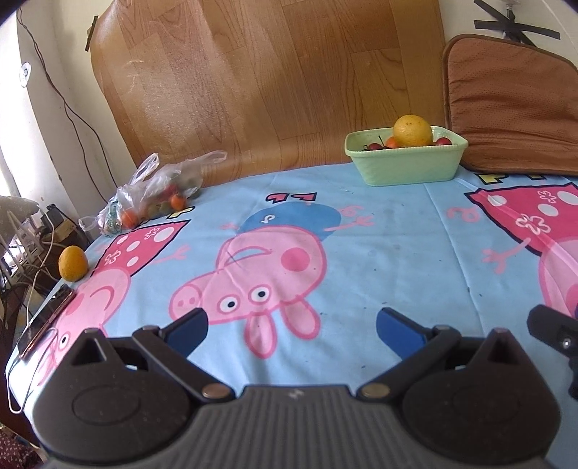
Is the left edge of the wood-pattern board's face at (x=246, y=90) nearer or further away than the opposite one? further away
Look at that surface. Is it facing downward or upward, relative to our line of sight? down
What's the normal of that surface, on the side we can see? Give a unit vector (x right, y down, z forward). (-0.22, 0.63, -0.75)
